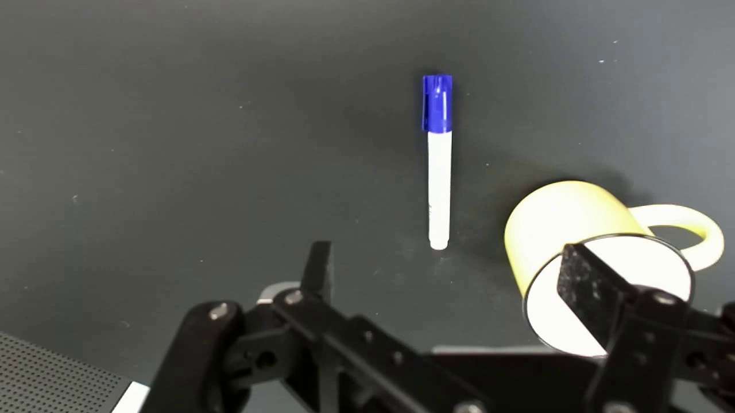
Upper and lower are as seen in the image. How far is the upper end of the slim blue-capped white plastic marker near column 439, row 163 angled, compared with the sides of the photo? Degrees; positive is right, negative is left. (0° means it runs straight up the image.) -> -1
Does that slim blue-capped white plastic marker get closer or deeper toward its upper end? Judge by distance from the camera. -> closer
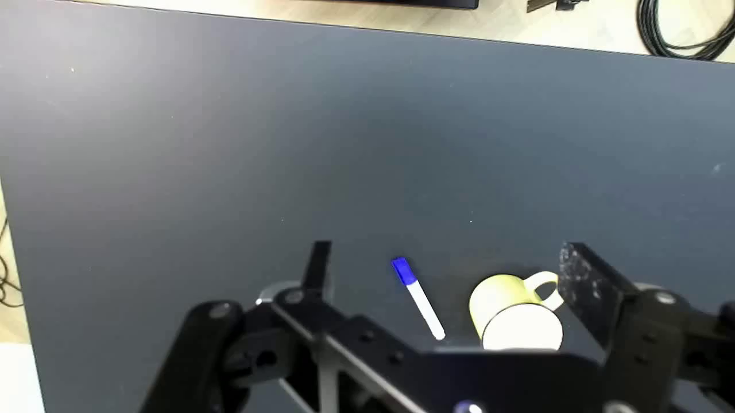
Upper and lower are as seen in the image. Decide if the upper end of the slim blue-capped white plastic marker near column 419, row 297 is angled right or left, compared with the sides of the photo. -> left
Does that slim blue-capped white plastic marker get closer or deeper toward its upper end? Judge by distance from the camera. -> closer
